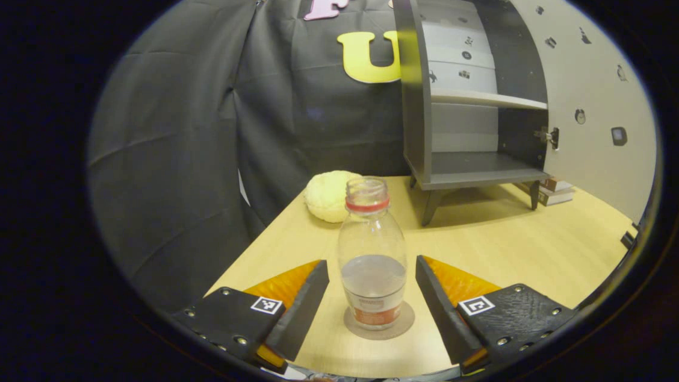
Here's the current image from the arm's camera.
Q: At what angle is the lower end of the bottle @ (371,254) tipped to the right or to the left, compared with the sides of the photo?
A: 4 deg right.
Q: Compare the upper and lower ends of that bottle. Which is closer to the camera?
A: Upper.
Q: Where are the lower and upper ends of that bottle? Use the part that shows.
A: (376,330) and (367,176)
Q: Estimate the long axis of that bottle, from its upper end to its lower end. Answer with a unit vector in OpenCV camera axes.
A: [0.06, 0.98, 0.17]
